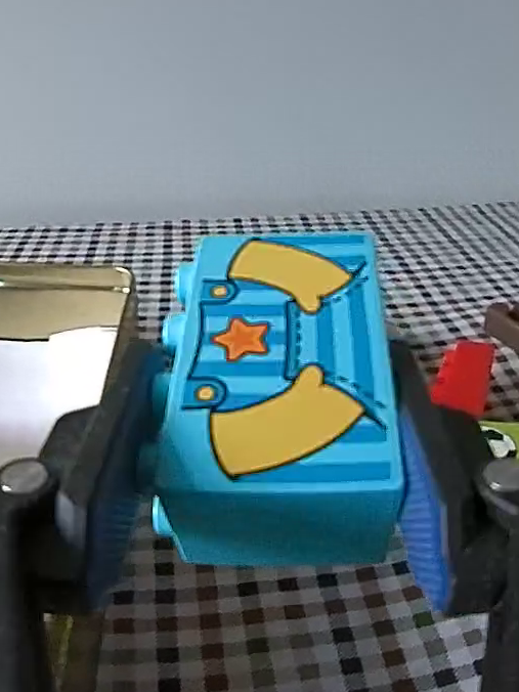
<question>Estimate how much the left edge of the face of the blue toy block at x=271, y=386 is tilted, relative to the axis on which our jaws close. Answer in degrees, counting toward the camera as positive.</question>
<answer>-3</answer>
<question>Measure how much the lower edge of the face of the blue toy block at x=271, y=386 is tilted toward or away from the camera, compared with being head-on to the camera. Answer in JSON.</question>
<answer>{"direction": "toward", "degrees": 37}</answer>
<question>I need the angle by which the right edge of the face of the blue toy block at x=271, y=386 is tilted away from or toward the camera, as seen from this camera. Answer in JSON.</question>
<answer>{"direction": "toward", "degrees": 3}</answer>
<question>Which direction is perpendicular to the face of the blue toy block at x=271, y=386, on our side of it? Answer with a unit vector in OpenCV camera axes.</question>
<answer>[-0.05, -0.65, -0.76]</answer>
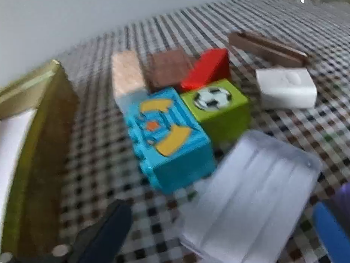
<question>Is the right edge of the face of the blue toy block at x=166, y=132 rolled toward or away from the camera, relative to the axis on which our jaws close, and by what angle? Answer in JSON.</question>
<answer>{"direction": "toward", "degrees": 4}</answer>
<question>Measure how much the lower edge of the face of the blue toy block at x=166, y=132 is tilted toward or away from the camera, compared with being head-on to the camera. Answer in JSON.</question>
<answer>{"direction": "toward", "degrees": 43}</answer>
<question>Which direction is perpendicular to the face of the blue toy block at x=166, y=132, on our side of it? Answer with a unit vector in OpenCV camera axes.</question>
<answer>[-0.21, -0.66, -0.72]</answer>
